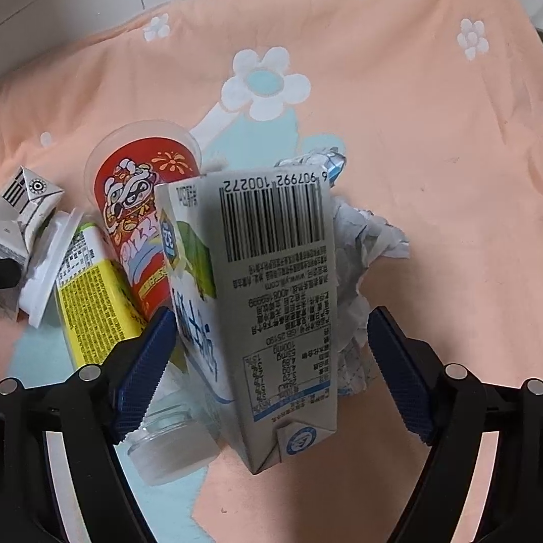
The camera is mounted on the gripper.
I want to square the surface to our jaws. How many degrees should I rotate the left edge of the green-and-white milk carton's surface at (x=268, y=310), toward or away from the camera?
turn it 27 deg away from the camera
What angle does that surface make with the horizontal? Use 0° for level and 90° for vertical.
56 deg
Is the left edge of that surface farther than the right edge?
no
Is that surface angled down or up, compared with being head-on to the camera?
down
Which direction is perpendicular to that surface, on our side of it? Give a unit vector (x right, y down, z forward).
[0.46, 0.22, -0.86]
